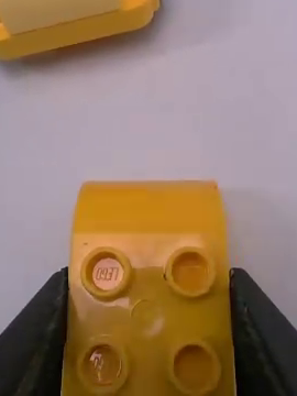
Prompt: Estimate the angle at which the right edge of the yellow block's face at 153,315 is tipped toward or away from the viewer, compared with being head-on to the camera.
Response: Toward the viewer by 1 degree

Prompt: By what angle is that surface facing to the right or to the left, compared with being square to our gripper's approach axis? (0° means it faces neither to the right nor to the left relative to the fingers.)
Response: To the left by 1 degree

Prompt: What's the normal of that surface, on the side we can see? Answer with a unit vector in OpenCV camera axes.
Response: x=-0.03, y=-0.15, z=-0.99

